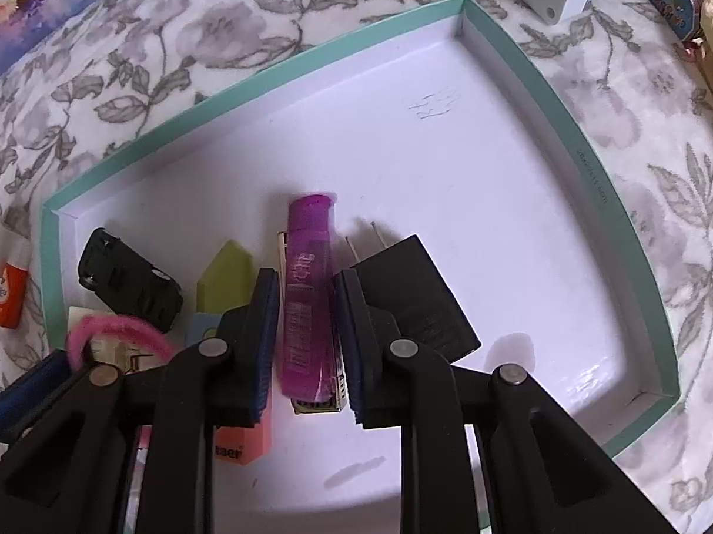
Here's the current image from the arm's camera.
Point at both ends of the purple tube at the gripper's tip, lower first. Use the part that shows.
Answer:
(305, 402) and (309, 194)
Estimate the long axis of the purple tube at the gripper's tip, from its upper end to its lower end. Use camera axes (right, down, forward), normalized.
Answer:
(0.02, 0.98, -0.18)
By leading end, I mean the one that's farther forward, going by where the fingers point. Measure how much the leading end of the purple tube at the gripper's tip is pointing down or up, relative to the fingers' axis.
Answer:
52° up
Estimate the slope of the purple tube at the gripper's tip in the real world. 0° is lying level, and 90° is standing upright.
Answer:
2°
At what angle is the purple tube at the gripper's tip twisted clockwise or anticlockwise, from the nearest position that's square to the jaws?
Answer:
1° clockwise
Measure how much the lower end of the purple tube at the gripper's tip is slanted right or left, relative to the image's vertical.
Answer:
1° left
